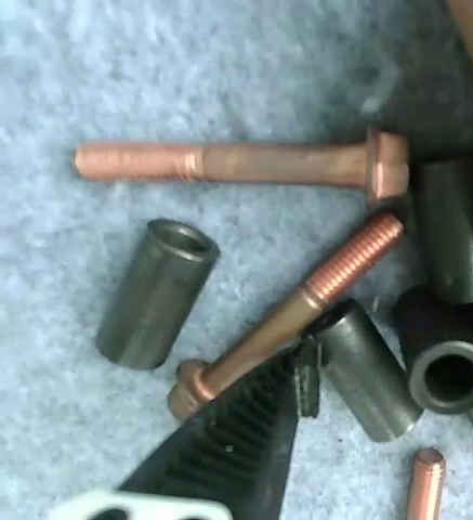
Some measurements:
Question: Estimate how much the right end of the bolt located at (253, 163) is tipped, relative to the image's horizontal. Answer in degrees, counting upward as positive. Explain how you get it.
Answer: Ends: right (409, 166); left (73, 160)
Result: -1

